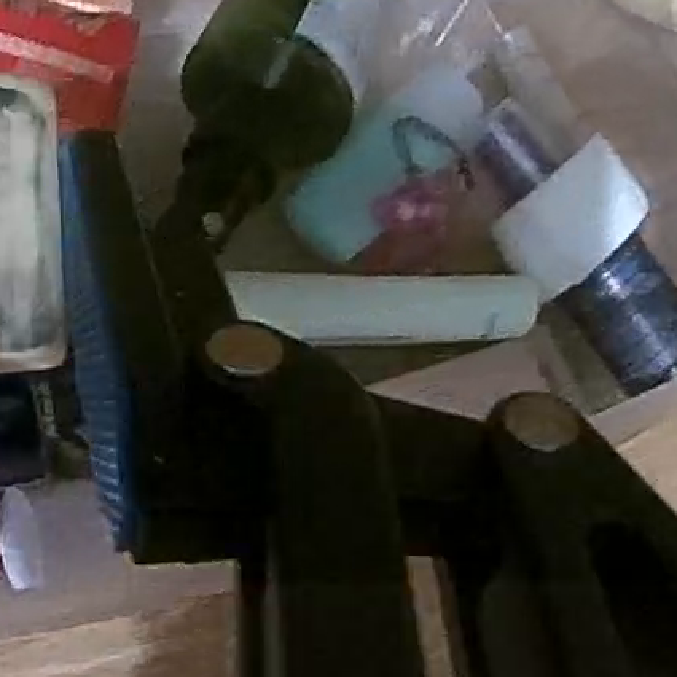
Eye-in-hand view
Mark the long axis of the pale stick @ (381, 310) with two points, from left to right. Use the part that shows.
(220, 300) and (541, 312)
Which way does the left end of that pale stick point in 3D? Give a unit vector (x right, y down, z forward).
x=-0.88, y=-0.06, z=-0.48
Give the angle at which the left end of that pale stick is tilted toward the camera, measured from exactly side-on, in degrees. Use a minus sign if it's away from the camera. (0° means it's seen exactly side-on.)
32
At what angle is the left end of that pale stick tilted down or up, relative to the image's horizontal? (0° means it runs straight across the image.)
2° up
